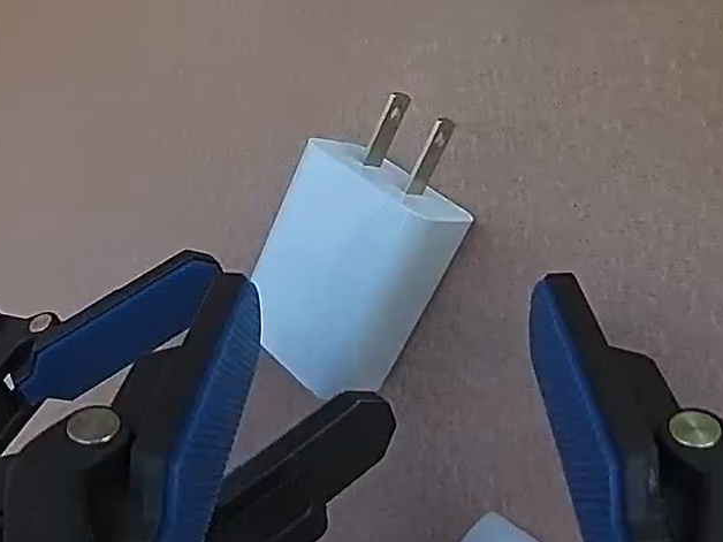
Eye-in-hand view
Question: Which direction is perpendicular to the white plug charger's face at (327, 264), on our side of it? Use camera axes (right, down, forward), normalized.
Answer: [-0.59, 0.06, -0.81]

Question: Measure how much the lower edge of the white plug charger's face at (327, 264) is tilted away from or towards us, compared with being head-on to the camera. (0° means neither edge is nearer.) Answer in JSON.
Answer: {"direction": "away", "degrees": 4}

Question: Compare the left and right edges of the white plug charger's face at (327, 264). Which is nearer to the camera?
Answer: The right edge.

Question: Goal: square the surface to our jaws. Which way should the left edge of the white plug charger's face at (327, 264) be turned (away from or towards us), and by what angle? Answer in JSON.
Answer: {"turn": "towards", "degrees": 34}

